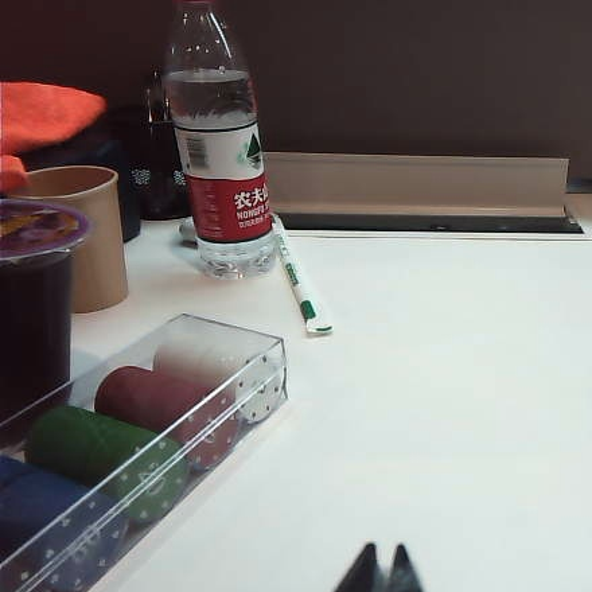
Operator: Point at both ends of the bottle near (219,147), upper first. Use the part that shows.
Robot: (193,0) and (243,277)
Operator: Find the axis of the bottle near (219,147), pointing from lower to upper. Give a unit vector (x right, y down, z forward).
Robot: x=-0.12, y=-0.90, z=-0.42
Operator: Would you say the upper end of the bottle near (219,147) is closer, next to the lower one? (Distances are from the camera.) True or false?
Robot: True.
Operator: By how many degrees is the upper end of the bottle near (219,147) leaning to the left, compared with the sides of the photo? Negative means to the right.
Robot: 10
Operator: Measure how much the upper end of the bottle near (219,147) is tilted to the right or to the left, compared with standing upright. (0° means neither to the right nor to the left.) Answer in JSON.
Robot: {"direction": "left", "degrees": 2}
